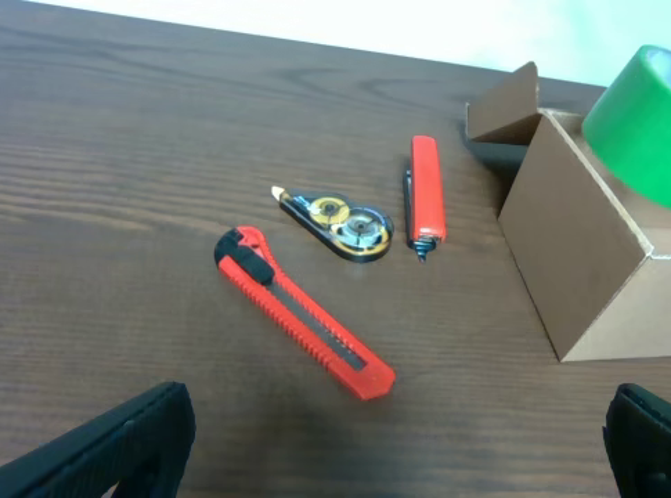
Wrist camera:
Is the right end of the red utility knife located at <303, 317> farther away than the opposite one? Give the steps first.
Ends: right <386, 394>; left <219, 239>
Axis, left to right (right, down, forward): (0.69, 0.57, -0.45)
Result: No.
